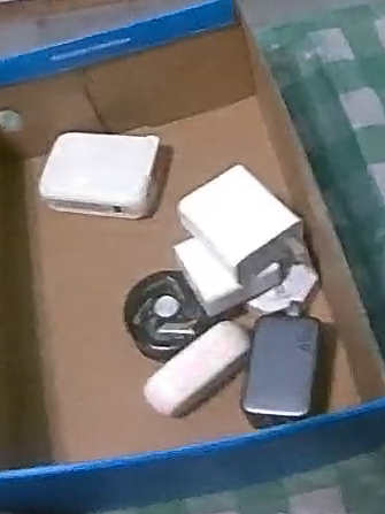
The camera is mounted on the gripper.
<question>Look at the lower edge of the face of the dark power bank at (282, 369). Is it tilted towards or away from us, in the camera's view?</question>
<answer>towards</answer>
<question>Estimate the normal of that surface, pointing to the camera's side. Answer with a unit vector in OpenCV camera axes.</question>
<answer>[-0.20, -0.47, -0.86]</answer>
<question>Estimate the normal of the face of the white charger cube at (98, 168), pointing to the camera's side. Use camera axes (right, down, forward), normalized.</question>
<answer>[-0.19, -0.41, -0.89]</answer>
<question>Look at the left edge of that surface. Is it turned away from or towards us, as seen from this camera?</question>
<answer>away</answer>
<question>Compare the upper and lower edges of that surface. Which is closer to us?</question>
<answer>lower</answer>
